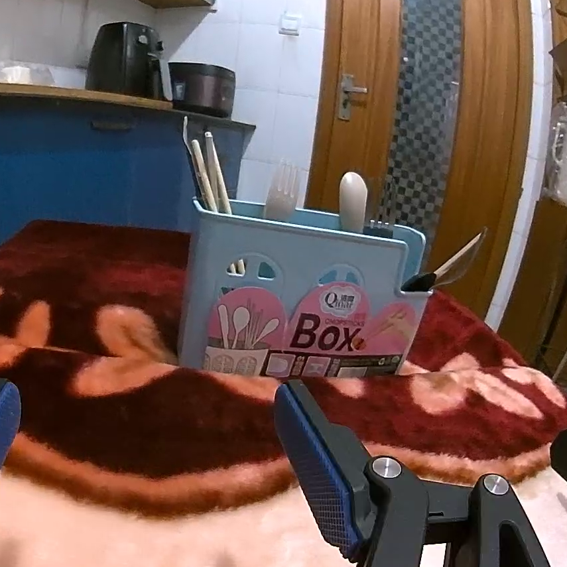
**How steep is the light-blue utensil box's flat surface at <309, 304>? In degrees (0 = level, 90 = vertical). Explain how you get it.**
Normal (right, down, forward): [0.27, 0.38, -0.89]
Up: [0.20, -0.92, -0.35]
Result: 89 degrees.

